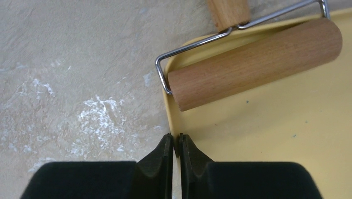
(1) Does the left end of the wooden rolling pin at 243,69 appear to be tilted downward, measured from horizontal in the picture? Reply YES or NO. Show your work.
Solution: Ends: left 172,93; right 341,35
Result: YES
